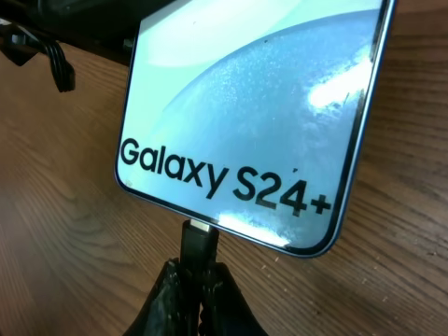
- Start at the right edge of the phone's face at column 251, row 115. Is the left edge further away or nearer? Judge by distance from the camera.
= Further away.
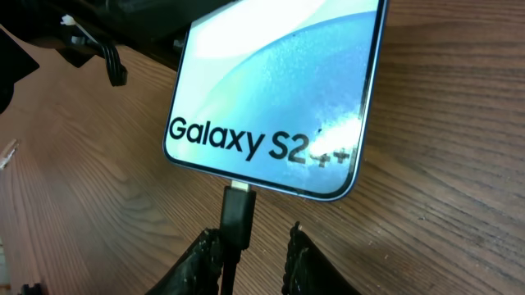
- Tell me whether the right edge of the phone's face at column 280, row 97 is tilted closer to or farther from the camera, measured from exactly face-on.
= Closer.
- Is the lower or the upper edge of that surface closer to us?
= Lower.
